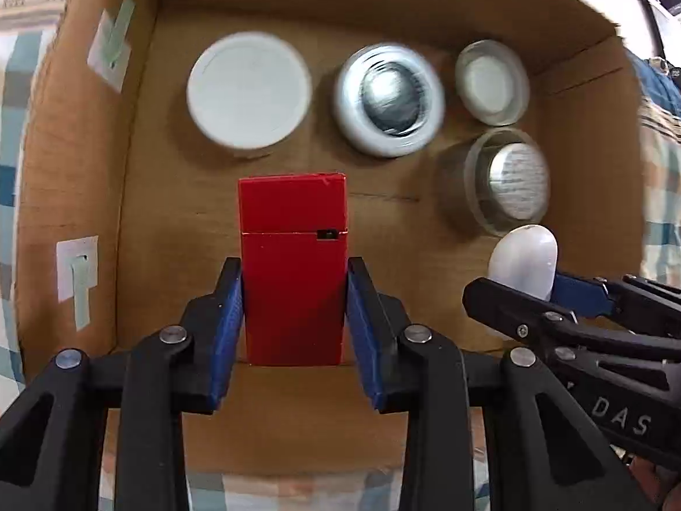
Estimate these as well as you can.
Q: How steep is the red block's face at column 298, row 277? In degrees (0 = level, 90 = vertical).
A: 11°
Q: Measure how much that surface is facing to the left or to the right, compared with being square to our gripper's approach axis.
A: 0°
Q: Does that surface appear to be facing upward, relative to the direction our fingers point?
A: Yes
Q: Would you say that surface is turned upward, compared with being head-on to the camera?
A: No
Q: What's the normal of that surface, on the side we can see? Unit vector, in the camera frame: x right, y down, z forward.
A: x=0.14, y=0.31, z=-0.94
